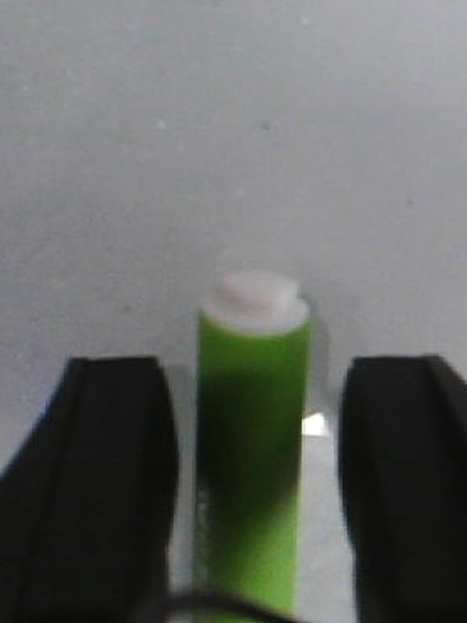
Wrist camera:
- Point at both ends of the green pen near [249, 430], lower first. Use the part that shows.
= [246, 609] and [252, 271]
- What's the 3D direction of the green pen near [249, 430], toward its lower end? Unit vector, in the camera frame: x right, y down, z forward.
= x=-0.01, y=0.91, z=0.42
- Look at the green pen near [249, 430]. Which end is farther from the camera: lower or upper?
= lower
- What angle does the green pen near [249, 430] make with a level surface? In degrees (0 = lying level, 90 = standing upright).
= 5°
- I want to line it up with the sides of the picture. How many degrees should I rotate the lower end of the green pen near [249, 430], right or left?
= turn it 1° right
